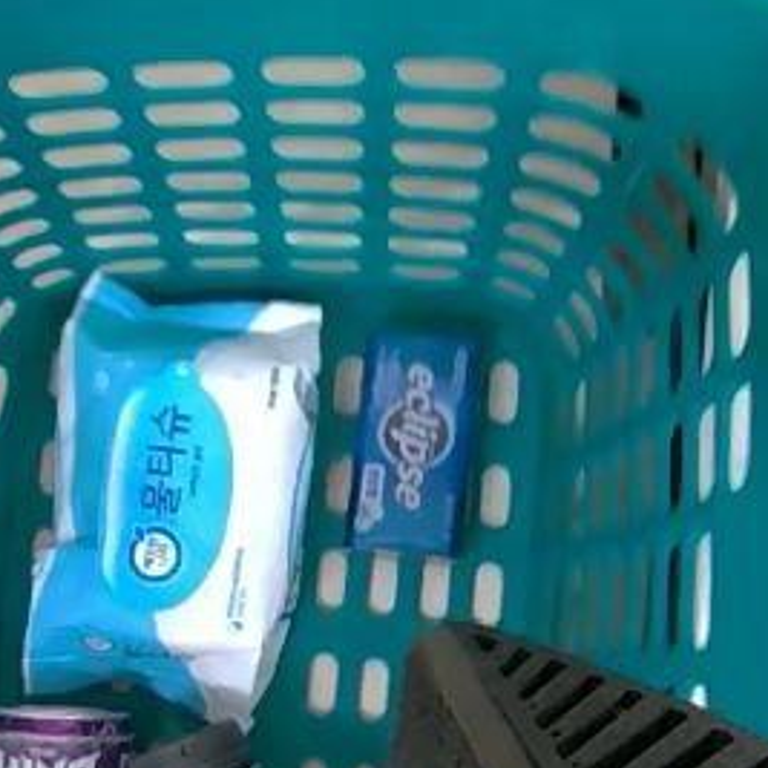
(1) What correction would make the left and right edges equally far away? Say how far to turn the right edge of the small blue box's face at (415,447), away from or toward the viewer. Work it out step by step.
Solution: Normal (right, down, forward): [0.02, -0.25, -0.97]
Result: Turn it 3° toward the viewer.
